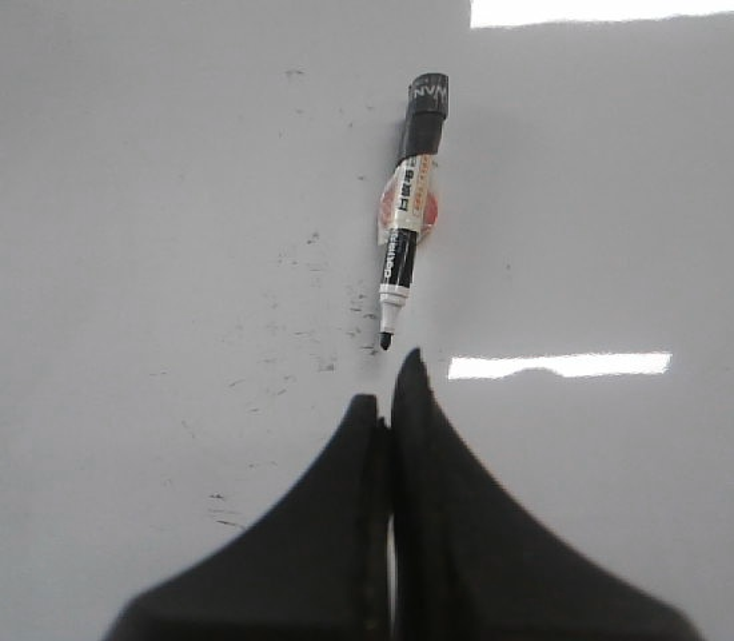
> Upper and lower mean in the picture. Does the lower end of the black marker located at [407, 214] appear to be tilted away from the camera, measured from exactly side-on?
no
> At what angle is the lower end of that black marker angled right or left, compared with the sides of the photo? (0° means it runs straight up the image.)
10° left
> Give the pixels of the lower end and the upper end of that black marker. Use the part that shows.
[382, 349] and [432, 72]
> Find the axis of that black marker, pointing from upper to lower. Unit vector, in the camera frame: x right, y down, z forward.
x=-0.18, y=0.98, z=-0.08
